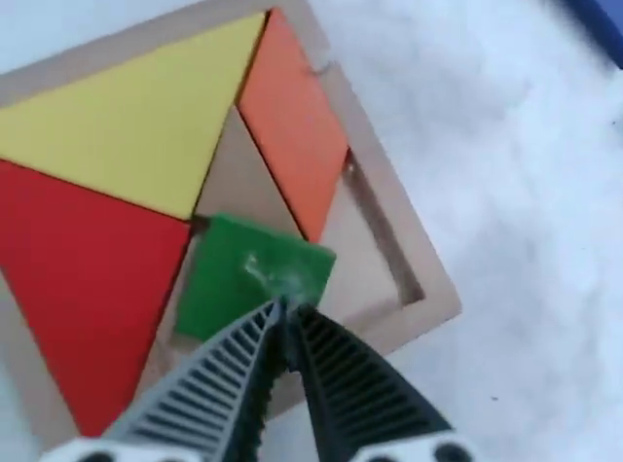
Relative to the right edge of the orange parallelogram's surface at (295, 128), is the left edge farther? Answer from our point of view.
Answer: nope
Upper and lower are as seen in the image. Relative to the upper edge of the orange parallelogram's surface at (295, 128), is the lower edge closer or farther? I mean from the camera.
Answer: closer
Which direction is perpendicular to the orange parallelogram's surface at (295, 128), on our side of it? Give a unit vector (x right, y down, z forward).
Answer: x=0.17, y=-0.11, z=-0.98
